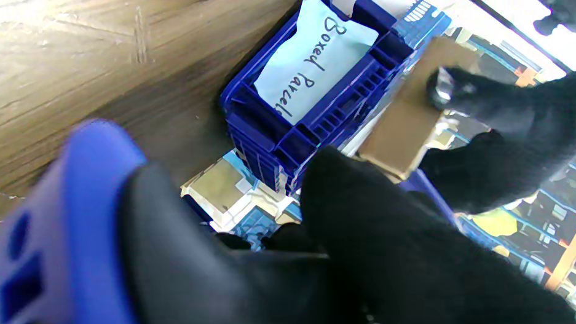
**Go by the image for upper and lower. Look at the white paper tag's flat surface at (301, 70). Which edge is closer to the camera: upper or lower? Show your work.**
Normal (right, down, forward): x=0.12, y=-0.15, z=-0.98
Result: Lower

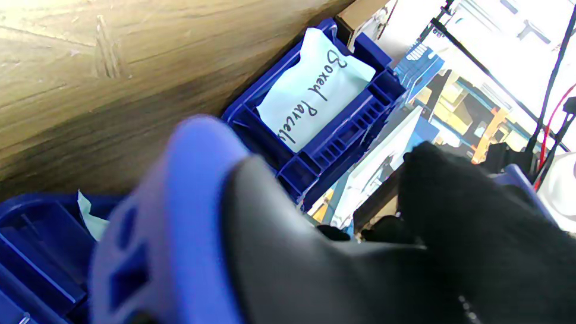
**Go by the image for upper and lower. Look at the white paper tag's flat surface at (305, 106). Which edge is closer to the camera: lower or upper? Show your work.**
Normal (right, down, forward): x=0.02, y=-0.23, z=-0.97
Result: Lower

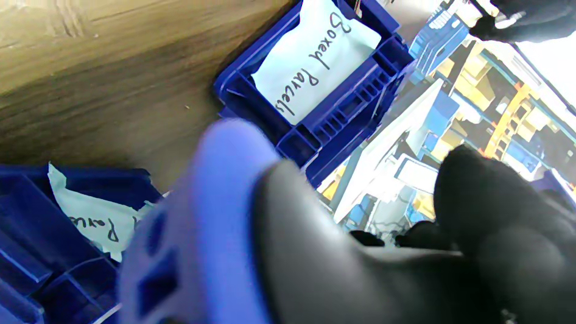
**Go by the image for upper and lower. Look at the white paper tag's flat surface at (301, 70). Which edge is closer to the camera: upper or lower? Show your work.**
Normal (right, down, forward): x=-0.03, y=-0.14, z=-0.99
Result: Lower

